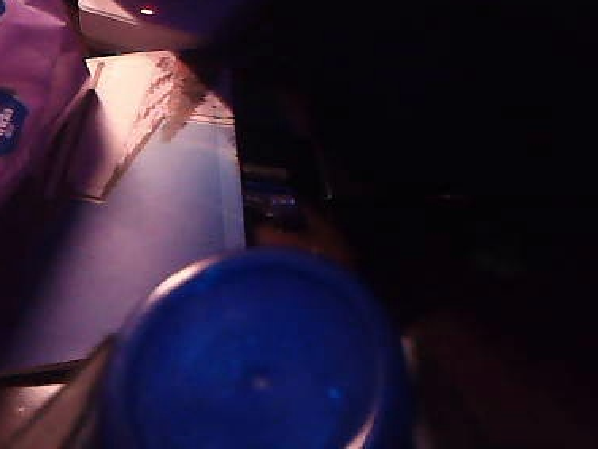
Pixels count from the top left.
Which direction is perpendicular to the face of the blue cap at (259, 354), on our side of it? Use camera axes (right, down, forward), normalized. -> (0.02, -0.56, -0.83)
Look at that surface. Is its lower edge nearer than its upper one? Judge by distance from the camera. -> yes
